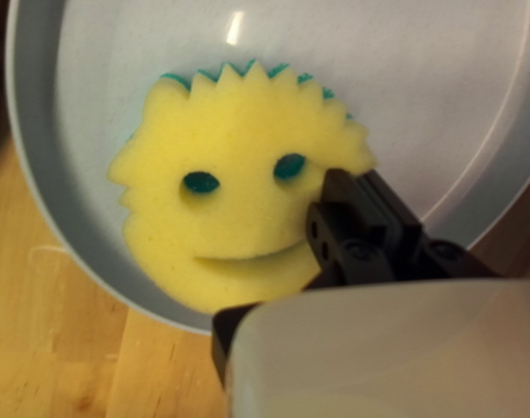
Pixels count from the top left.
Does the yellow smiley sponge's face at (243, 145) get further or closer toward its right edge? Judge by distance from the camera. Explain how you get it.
Normal (right, down, forward): [0.20, 0.40, -0.90]
Result: further

